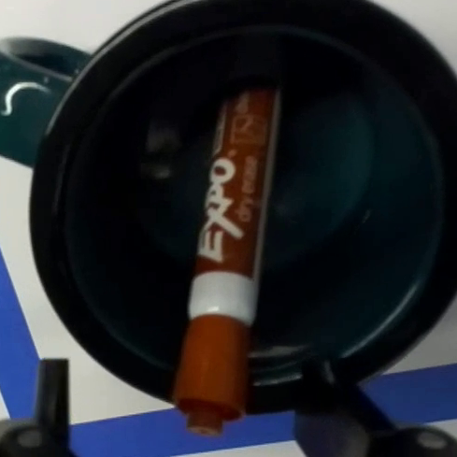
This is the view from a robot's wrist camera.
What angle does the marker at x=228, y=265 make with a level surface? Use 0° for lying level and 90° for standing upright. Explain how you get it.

Ends: upper x=252, y=86; lower x=205, y=434
Axis, lower to upper (right, down, forward): (0.10, -0.84, 0.53)
Up: (-0.01, 0.29, -0.96)
Result: 49 degrees

